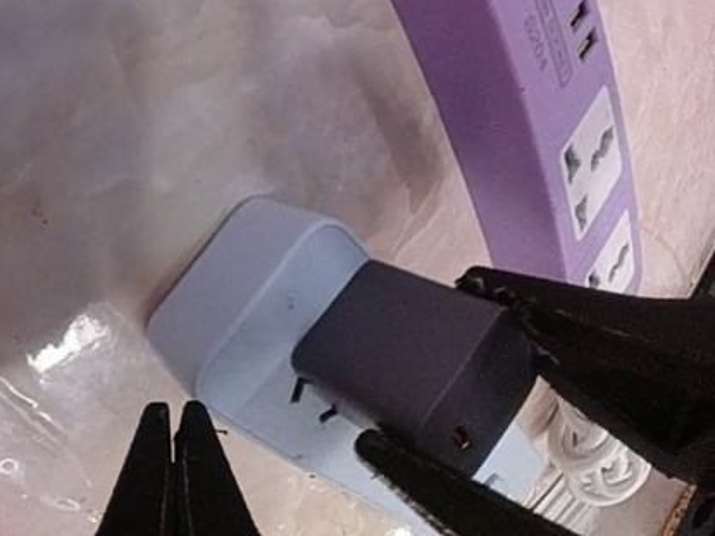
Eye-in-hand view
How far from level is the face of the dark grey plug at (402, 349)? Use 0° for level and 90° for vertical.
90°

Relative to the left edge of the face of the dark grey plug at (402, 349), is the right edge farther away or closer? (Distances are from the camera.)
closer

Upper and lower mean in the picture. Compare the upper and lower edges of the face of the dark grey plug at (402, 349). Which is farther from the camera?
upper

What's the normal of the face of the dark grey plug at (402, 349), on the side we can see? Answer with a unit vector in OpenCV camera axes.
x=-0.46, y=-0.57, z=-0.68

